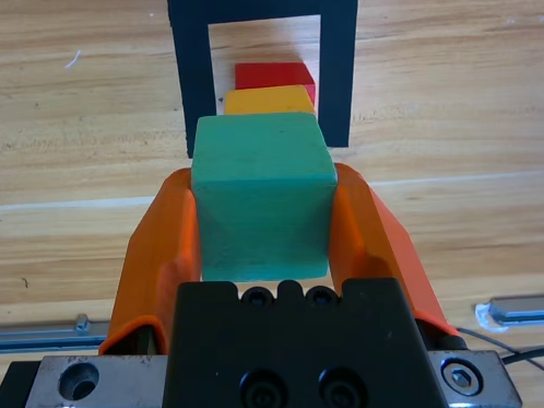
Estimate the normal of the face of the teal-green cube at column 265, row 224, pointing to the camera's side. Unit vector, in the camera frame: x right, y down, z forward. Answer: [0.07, 0.60, -0.80]
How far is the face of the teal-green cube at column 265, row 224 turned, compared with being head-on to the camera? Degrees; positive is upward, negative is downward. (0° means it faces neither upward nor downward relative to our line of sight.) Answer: -40
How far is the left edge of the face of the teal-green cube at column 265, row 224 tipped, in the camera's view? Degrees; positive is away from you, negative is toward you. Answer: -4
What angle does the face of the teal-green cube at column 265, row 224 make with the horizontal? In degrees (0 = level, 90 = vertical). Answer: 3 degrees.
